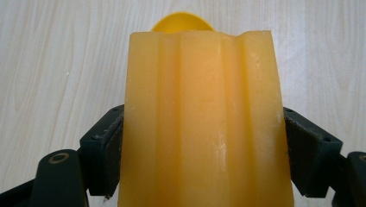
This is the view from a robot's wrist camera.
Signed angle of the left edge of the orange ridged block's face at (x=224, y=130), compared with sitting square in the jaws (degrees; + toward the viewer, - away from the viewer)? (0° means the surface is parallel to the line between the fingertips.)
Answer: 3
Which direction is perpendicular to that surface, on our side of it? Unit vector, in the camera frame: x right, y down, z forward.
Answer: x=0.06, y=-0.18, z=-0.98
